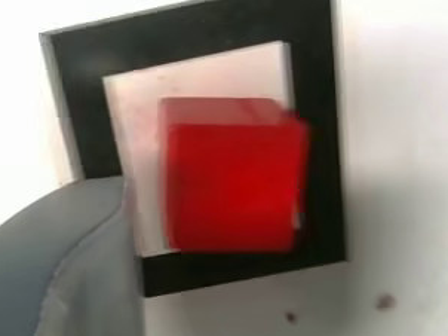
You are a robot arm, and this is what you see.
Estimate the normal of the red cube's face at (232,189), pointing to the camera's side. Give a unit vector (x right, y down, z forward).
(0.10, 0.31, -0.94)
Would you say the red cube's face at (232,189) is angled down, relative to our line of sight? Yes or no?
Yes
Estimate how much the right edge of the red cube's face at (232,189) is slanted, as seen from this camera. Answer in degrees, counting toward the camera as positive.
-7
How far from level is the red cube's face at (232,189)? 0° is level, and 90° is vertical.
4°
